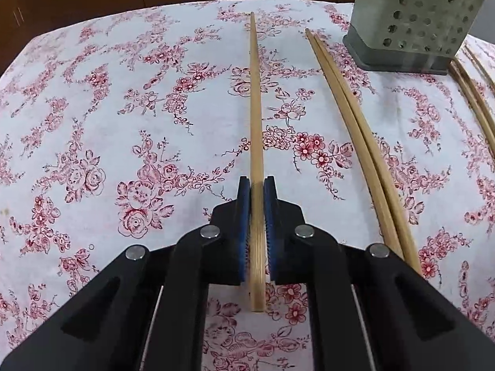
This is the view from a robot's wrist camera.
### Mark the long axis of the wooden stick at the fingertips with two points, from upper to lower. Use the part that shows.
(254,12) and (259,311)

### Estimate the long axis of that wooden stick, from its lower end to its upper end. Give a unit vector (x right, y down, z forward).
x=0.00, y=-0.91, z=0.41

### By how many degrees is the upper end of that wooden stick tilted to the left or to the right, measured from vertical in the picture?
left by 1 deg

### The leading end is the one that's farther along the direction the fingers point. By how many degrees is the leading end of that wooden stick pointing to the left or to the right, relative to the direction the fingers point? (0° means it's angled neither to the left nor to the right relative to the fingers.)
left by 1 deg

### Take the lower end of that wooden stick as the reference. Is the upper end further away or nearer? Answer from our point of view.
further away

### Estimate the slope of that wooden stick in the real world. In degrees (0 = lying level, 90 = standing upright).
0 deg

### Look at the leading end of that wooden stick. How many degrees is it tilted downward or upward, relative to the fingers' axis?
up by 36 deg

